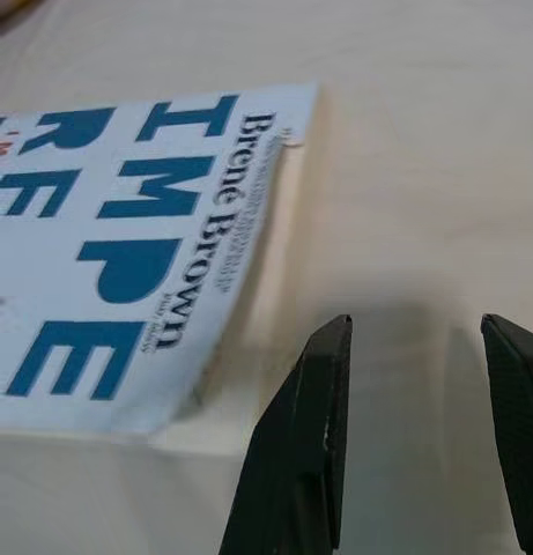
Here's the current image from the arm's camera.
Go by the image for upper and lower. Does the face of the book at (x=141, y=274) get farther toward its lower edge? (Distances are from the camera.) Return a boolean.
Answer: false
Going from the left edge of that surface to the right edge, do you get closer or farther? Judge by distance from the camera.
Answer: closer
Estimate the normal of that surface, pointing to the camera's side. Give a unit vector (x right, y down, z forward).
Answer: x=-0.32, y=-0.54, z=-0.78
